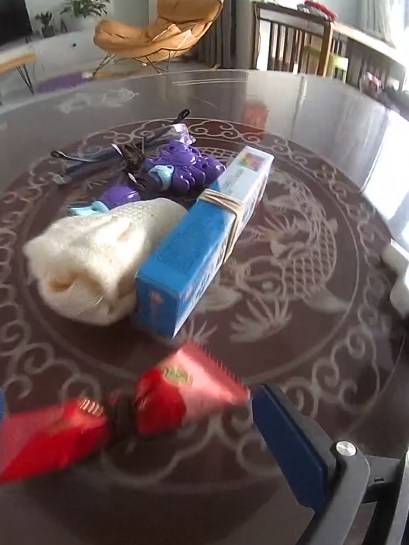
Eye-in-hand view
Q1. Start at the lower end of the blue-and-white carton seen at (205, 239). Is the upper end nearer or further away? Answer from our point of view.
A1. further away

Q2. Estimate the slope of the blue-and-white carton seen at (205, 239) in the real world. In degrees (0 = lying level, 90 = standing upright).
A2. 1°

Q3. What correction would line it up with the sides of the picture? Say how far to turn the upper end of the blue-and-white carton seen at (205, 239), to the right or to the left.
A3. turn it 35° left

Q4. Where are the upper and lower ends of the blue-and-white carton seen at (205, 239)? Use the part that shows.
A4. (265, 150) and (141, 327)

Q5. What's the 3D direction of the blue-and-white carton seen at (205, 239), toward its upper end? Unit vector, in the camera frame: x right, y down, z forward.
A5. [0.46, -0.69, 0.56]

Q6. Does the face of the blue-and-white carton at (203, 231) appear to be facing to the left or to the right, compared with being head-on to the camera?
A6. right

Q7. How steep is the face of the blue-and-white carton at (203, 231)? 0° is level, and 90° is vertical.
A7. 2°

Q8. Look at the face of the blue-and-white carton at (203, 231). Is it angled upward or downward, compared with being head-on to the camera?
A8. up

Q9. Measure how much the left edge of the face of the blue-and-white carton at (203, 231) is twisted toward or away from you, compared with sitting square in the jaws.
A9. 5° away

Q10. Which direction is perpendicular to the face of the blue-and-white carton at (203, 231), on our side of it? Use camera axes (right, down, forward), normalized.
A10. [0.14, -0.60, -0.78]

